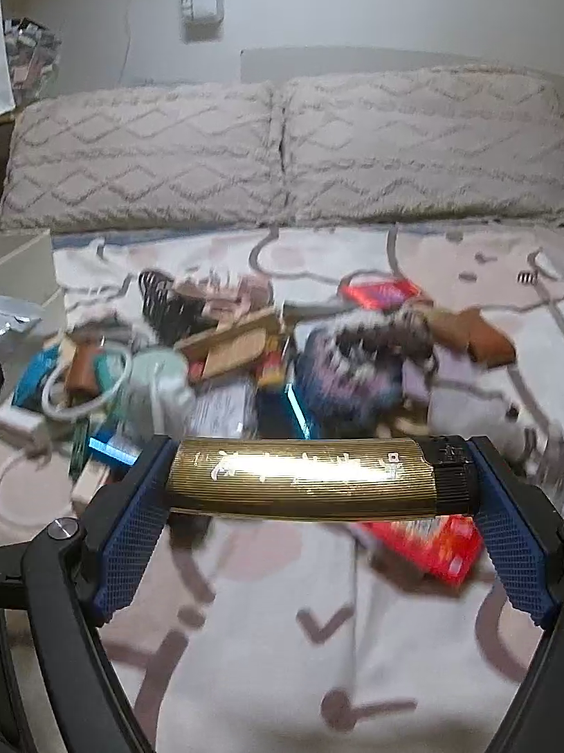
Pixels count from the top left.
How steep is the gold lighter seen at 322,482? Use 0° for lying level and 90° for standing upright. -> 0 degrees
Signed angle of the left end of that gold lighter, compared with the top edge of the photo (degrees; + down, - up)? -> 0
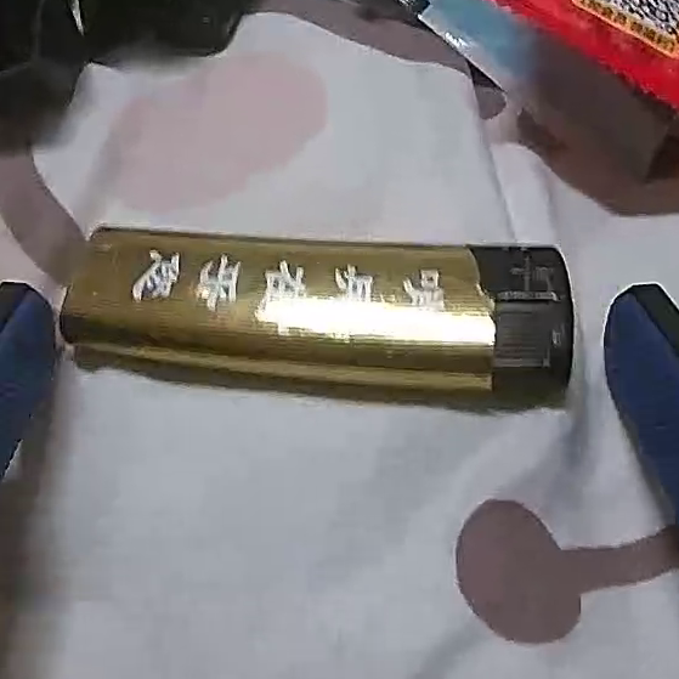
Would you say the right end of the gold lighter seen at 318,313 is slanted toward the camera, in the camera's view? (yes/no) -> Yes
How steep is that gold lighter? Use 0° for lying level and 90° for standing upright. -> 2 degrees
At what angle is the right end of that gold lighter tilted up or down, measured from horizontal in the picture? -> Down by 6 degrees
